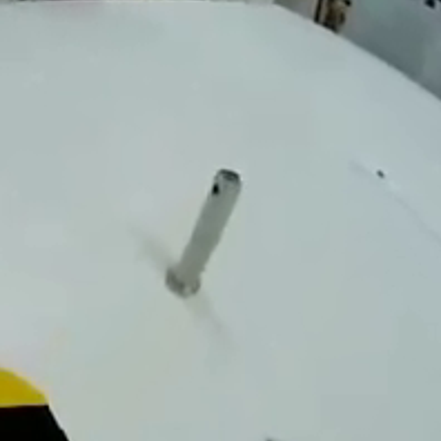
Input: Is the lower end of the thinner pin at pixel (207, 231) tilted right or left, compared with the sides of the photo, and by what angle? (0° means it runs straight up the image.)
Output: Left by 25 degrees
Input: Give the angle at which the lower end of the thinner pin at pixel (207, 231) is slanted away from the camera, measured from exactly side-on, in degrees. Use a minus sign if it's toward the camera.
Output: 36
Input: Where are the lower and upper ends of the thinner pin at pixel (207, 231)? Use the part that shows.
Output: (177, 291) and (232, 170)
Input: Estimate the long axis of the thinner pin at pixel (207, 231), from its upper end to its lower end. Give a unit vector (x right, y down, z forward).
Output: (-0.36, 0.75, 0.55)
